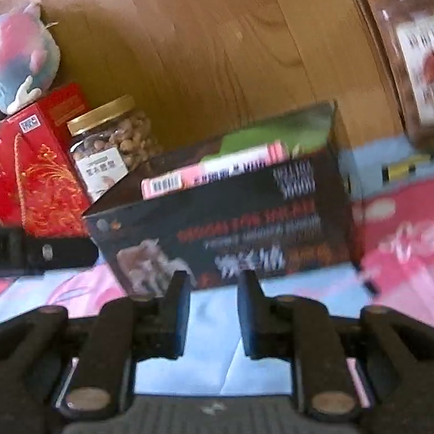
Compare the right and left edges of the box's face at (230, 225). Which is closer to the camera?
Right.
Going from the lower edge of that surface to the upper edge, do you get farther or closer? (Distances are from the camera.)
Closer.
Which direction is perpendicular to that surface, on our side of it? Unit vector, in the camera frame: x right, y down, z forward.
(-0.29, 0.48, -0.83)
